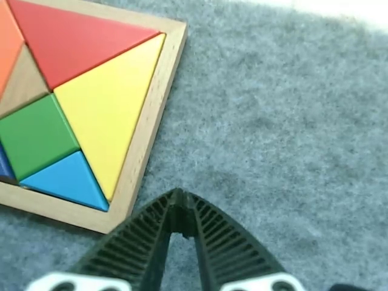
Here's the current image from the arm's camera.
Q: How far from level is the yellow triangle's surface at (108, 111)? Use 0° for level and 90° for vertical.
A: 1°.
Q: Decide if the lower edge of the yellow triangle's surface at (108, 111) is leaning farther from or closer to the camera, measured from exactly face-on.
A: Closer to the camera.
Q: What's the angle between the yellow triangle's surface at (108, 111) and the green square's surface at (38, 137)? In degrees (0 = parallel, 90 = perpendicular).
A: 1°.
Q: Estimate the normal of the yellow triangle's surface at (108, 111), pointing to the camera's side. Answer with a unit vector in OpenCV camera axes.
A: x=-0.01, y=-0.21, z=-0.98
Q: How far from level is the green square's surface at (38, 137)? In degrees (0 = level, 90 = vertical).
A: 1°.
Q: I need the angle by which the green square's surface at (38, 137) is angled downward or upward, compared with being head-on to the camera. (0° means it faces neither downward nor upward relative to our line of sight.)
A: Upward by 15°.
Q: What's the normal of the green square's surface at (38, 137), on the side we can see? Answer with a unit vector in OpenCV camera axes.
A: x=-0.03, y=-0.20, z=-0.98
